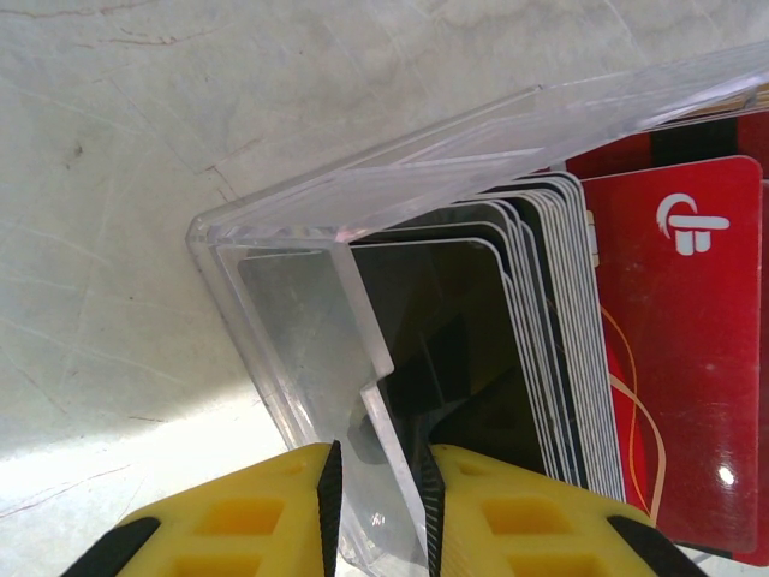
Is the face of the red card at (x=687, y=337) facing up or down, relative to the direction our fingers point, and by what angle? 5 deg down
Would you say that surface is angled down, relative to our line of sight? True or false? true
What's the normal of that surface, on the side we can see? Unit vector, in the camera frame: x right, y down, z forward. (-0.39, 0.47, -0.79)
